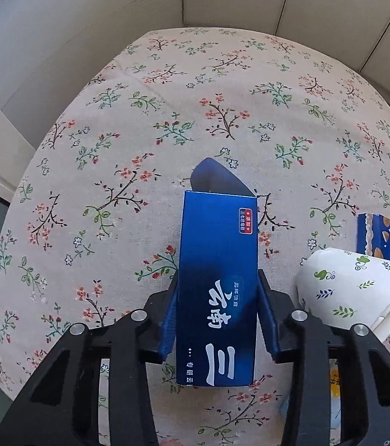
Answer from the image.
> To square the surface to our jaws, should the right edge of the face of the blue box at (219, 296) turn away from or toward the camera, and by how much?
turn it 6° toward the camera
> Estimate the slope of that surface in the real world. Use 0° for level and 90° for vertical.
3°
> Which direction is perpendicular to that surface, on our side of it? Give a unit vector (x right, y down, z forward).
x=0.01, y=-0.25, z=-0.97
